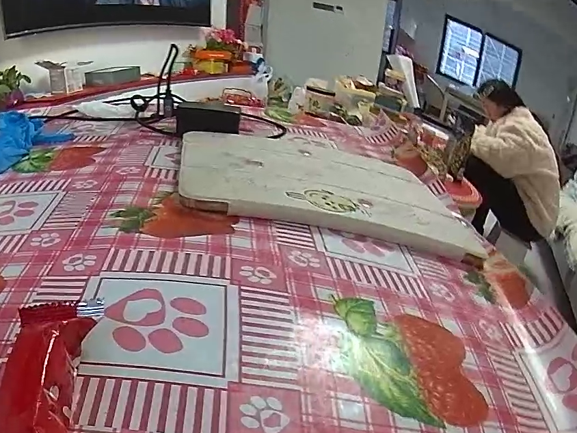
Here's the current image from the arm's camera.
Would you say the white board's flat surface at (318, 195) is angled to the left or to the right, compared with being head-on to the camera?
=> right
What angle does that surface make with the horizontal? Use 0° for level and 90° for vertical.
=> 0 degrees
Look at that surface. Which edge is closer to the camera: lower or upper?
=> lower
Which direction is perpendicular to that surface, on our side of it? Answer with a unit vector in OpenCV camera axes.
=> [0.19, -0.89, -0.41]
